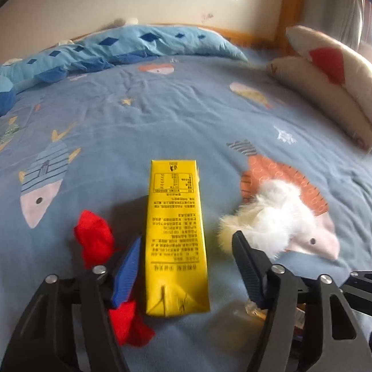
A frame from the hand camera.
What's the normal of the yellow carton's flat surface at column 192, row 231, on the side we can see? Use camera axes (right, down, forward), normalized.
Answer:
[0.09, -0.59, -0.80]
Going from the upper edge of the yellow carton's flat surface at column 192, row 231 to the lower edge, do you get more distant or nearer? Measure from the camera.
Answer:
Nearer.
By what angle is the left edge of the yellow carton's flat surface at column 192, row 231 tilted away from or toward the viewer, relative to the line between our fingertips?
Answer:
Toward by 5 degrees.
